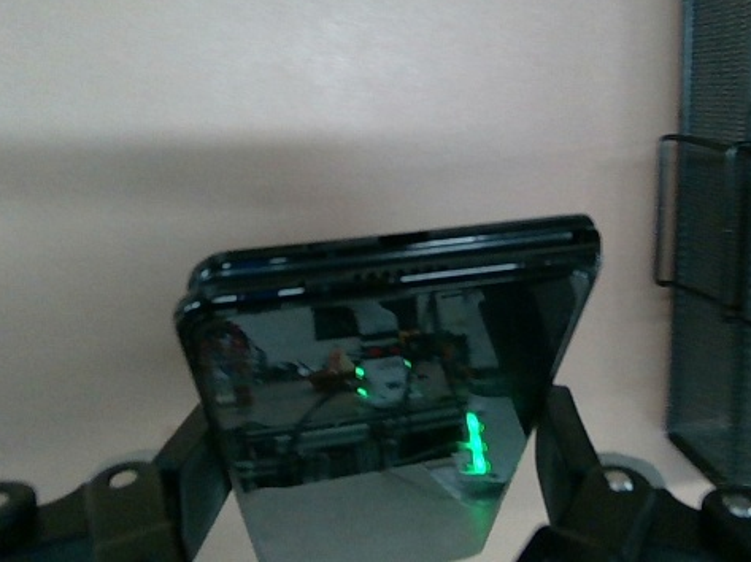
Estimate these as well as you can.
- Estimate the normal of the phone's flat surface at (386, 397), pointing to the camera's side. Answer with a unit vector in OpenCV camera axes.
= [0.11, 0.76, -0.65]
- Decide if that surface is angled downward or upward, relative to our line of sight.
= downward
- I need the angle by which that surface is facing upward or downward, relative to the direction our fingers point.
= 34 degrees downward
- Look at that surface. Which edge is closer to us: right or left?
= the left edge
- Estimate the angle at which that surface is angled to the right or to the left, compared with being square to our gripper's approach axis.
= 11 degrees to the right
